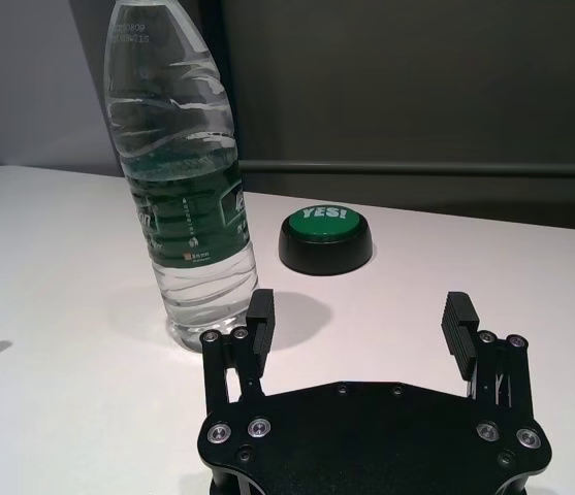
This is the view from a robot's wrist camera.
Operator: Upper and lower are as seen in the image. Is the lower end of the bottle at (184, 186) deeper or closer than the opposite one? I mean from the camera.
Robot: Deeper.
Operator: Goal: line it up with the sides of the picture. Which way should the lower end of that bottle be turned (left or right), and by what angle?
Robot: Turn it 12 degrees left.
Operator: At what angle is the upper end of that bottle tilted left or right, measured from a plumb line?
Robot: 1 degree right.
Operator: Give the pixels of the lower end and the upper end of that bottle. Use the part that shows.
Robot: (219, 344) and (144, 0)
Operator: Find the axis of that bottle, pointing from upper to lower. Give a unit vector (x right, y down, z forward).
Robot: (0.09, 0.89, 0.45)
